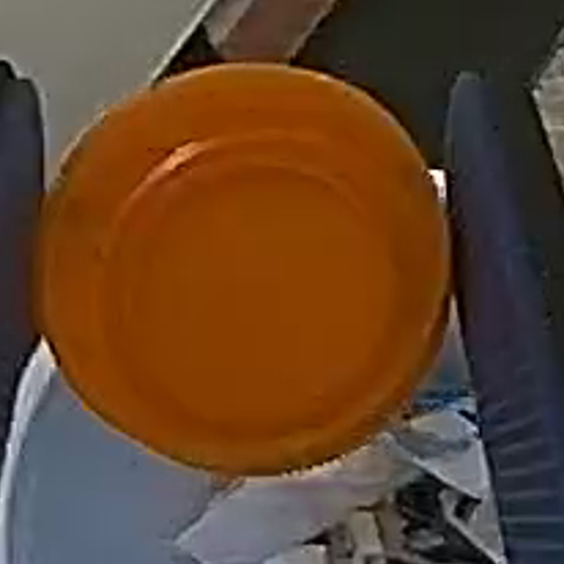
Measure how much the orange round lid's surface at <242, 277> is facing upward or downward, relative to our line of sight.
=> Down by 5°
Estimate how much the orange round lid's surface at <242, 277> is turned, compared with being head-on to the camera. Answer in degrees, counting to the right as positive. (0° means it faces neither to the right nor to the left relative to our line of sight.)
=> 4
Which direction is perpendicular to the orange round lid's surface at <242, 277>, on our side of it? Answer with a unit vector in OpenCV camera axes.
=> x=0.09, y=0.09, z=-0.99
